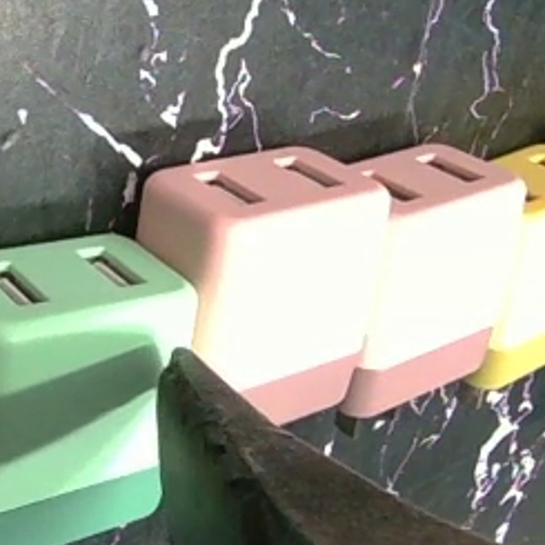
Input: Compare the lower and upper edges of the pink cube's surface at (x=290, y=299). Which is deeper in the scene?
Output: the lower edge
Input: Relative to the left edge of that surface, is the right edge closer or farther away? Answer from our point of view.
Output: farther away
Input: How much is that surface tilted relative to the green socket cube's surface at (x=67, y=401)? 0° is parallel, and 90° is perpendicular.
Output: 1°
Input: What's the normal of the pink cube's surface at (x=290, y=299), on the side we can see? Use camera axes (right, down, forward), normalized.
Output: (0.64, 0.41, -0.64)
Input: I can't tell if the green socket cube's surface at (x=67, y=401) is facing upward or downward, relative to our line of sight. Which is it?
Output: downward
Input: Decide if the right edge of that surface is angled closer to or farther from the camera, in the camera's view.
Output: farther from the camera
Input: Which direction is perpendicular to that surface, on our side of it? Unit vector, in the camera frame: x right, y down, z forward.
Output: (0.65, 0.39, -0.65)
